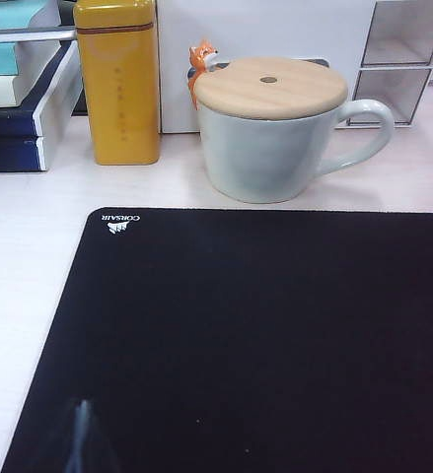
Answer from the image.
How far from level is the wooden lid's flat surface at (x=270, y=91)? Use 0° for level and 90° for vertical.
3°.
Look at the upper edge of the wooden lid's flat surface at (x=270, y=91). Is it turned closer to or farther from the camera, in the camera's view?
Farther from the camera.
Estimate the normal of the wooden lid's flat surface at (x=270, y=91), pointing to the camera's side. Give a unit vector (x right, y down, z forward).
[0.01, -0.74, -0.67]
